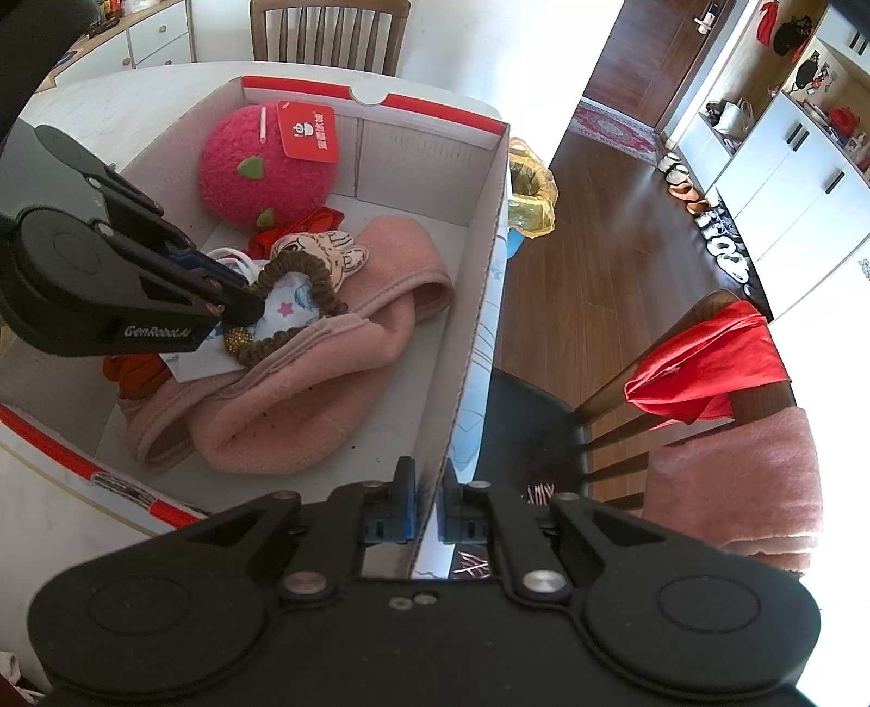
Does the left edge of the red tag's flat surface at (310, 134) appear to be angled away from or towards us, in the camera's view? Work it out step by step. Normal (right, down, forward): [0.76, -0.06, -0.65]
Result: Towards
